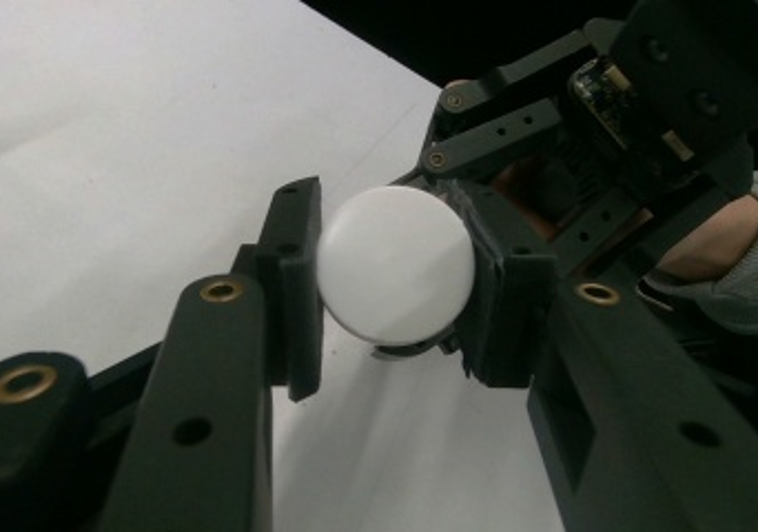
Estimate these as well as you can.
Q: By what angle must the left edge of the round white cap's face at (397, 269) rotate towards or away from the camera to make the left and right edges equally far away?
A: Turn it 6 deg away from the camera.
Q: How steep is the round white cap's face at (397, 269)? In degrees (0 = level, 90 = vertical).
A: 43 deg.
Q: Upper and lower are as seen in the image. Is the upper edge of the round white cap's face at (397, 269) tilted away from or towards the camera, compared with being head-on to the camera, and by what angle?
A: 5 deg away from the camera.
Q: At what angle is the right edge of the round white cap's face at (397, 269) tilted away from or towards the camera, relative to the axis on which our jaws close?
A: 0 deg.
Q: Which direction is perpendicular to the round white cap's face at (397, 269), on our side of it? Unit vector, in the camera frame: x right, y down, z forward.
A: x=0.06, y=-0.09, z=-0.99
